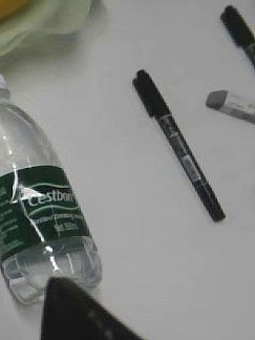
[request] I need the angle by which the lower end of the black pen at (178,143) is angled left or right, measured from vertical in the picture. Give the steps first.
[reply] Ends: lower (221,220); upper (137,71)
Result: 30 degrees right
